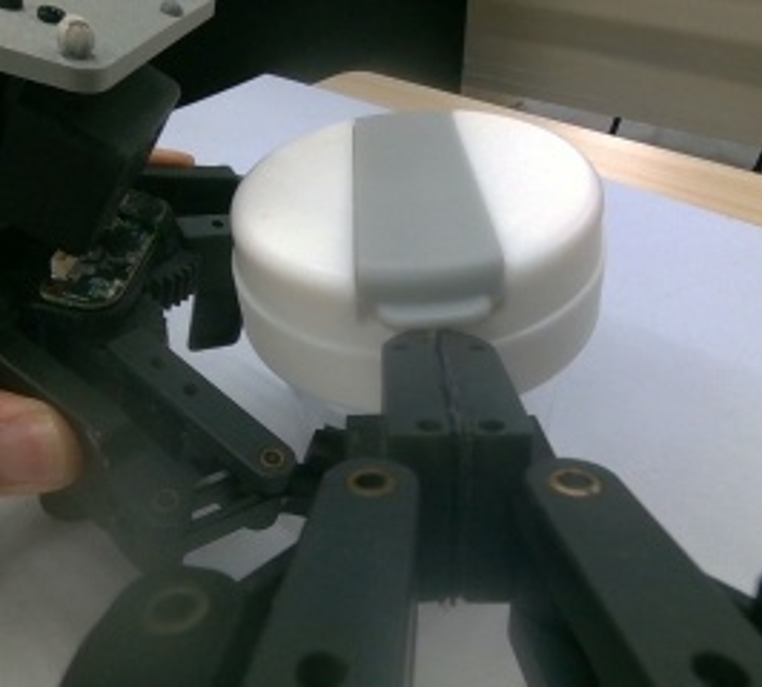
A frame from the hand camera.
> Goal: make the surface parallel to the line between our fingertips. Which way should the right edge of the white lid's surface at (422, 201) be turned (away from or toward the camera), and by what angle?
Turn it 4° away from the camera
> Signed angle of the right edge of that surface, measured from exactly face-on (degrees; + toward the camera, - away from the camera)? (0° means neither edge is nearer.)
2
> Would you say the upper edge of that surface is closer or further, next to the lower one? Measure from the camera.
Further
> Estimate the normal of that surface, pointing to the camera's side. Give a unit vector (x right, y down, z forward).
(-0.06, -0.73, -0.68)
